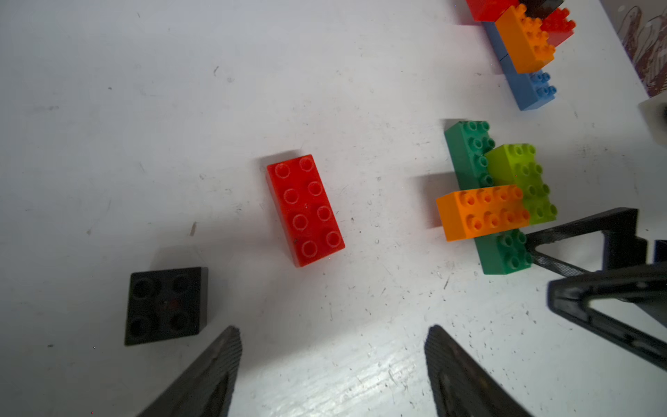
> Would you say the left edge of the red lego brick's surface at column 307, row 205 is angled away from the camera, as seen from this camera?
No
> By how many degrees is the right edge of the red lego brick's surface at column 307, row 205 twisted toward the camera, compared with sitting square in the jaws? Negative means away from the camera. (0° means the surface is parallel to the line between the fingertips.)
-16
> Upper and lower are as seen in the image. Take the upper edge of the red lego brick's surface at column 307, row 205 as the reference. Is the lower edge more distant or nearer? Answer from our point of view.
Nearer
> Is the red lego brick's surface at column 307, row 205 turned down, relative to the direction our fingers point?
No
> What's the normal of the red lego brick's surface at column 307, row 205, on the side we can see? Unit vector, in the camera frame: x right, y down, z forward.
[0.27, -0.22, -0.94]
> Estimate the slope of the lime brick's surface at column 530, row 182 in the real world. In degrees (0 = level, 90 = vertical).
3°
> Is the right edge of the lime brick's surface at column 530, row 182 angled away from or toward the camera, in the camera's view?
Away from the camera
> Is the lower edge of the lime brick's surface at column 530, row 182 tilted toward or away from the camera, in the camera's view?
Toward the camera
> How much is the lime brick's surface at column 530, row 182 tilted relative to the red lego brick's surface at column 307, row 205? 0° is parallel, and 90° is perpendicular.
1°
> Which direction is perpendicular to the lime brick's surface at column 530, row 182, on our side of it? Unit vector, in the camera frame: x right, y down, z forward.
[0.26, -0.21, -0.94]
